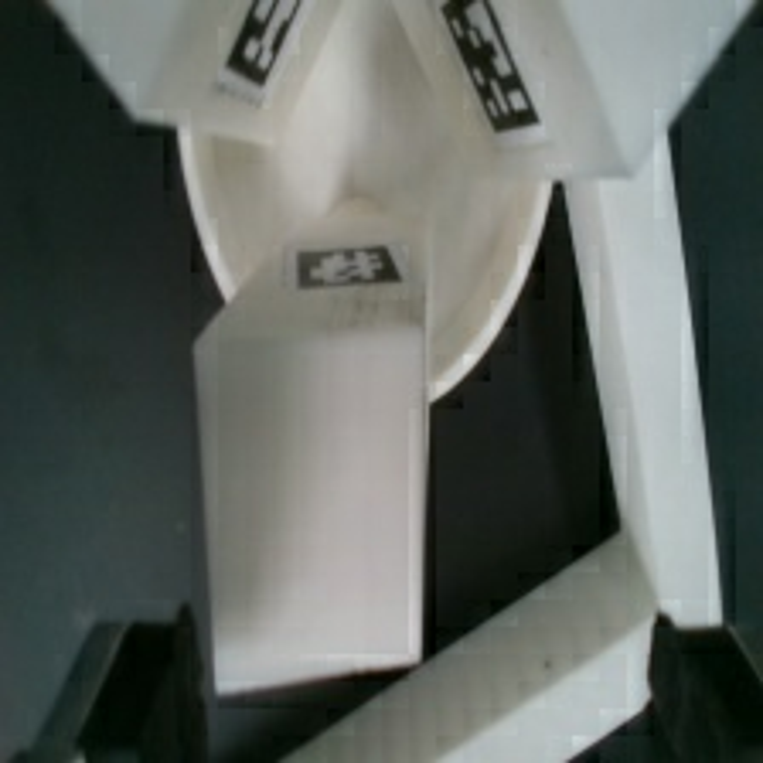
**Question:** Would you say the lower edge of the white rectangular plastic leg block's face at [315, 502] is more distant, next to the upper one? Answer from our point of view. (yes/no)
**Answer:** Yes.

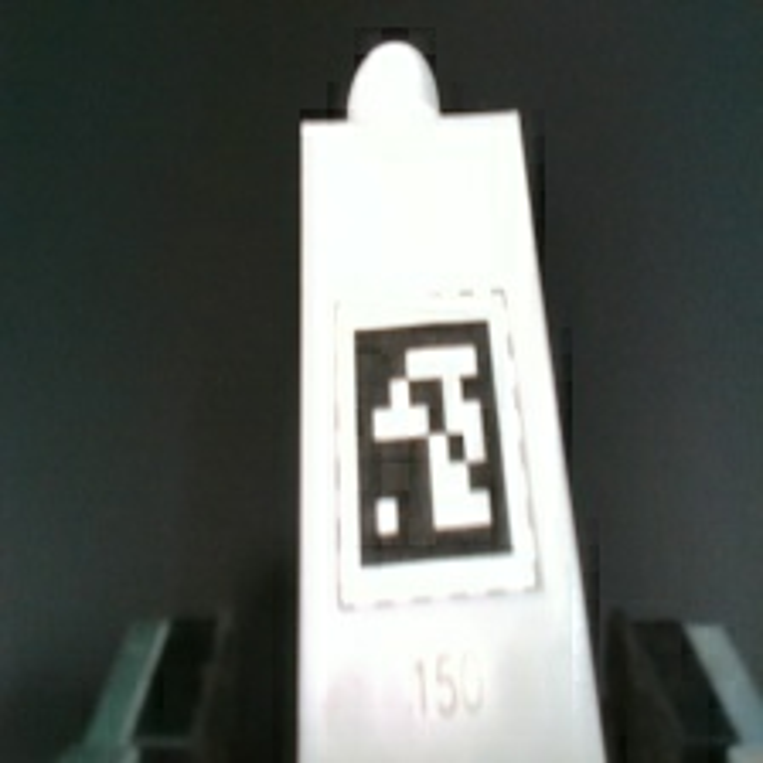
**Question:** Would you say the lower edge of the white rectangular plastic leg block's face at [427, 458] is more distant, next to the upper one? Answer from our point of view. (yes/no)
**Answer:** No.

